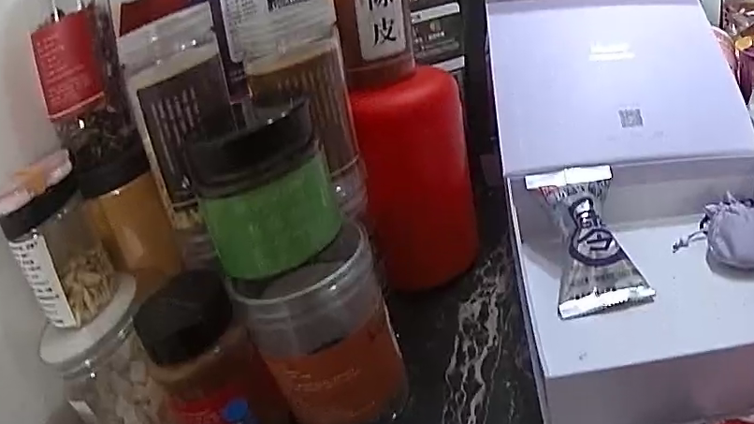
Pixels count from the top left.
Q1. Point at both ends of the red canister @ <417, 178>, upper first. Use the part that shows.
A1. <403, 69> and <436, 287>

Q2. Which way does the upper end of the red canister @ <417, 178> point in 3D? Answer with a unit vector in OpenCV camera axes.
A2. (-0.20, -0.89, -0.40)

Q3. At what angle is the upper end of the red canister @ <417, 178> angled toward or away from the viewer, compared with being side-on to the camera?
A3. Toward the viewer by 22 degrees.

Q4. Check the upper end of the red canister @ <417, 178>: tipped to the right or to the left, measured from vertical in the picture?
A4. To the left.

